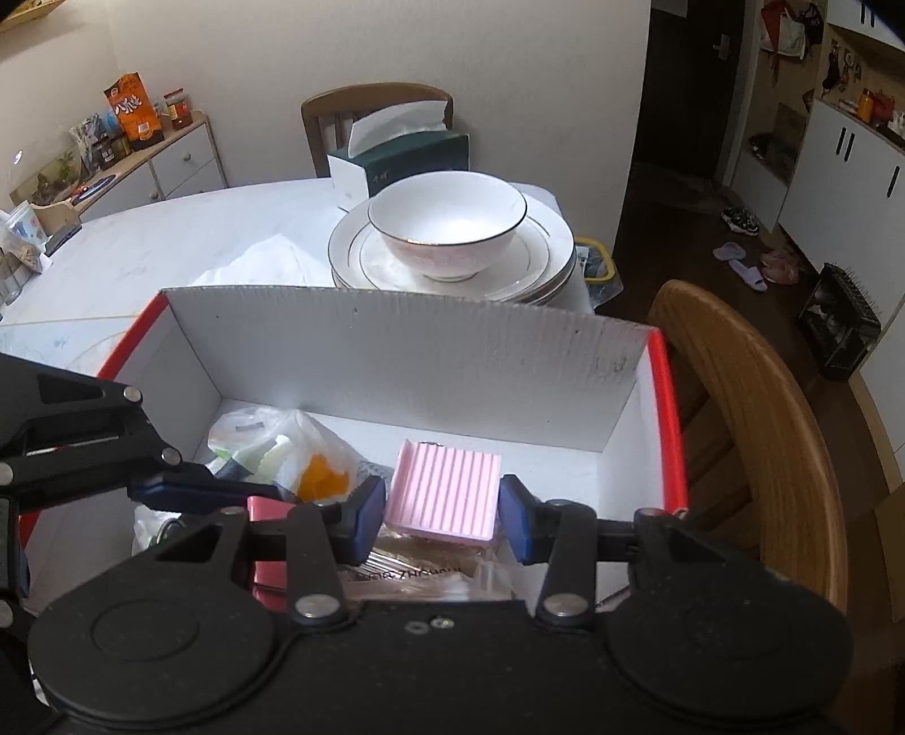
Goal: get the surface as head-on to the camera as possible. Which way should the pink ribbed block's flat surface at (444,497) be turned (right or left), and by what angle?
0°.

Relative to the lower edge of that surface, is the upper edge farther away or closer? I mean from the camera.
Farther away.

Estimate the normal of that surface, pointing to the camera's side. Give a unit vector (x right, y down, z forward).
(0.01, -0.65, -0.76)

